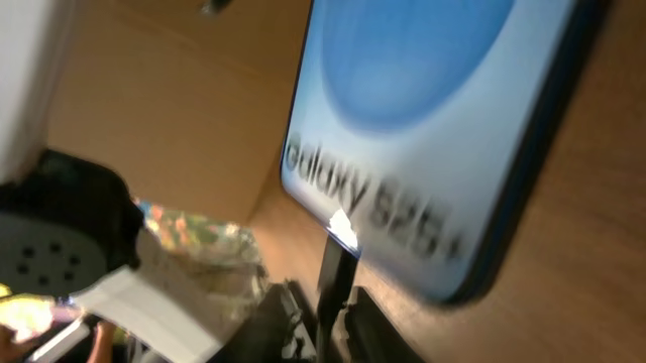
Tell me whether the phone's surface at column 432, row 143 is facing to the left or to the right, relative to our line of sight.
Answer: To the left
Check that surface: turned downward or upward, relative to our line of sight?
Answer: Upward
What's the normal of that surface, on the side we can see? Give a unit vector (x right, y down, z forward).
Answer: x=-0.78, y=-0.08, z=-0.62
